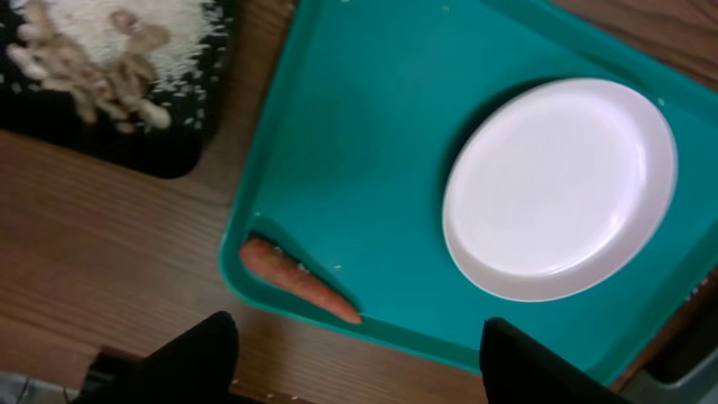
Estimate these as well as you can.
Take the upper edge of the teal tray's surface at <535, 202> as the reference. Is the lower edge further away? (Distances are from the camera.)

Yes

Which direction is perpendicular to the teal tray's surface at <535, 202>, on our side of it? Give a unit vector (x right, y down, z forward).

(0.04, 0.37, -0.93)

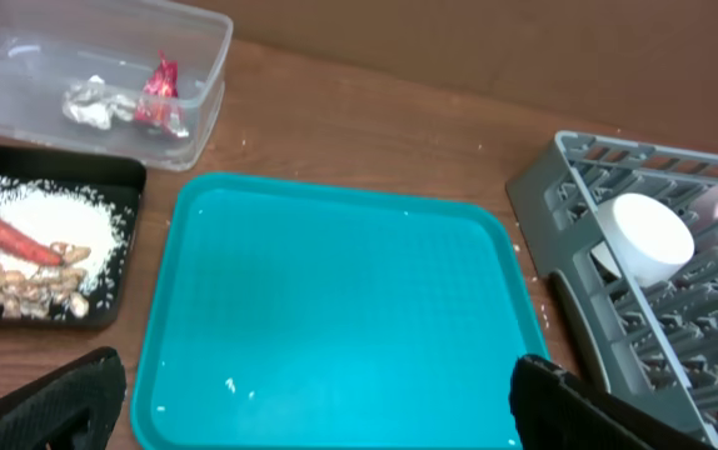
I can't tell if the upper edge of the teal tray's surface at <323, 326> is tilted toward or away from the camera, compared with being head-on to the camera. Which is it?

Away

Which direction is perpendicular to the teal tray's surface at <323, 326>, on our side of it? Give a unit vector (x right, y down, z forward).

(0.29, -0.57, -0.77)

